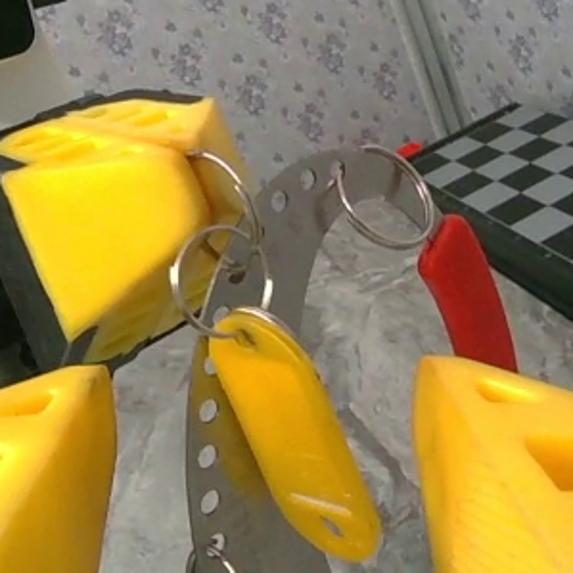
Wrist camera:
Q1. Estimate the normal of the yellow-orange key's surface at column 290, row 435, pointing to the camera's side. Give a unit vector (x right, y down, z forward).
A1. x=-0.56, y=0.32, z=-0.77

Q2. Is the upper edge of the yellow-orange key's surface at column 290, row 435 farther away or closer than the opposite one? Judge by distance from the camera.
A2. closer

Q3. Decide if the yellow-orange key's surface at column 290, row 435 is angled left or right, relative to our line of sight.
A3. left

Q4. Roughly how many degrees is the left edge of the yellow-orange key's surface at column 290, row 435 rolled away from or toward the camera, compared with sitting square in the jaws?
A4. 36° away from the camera

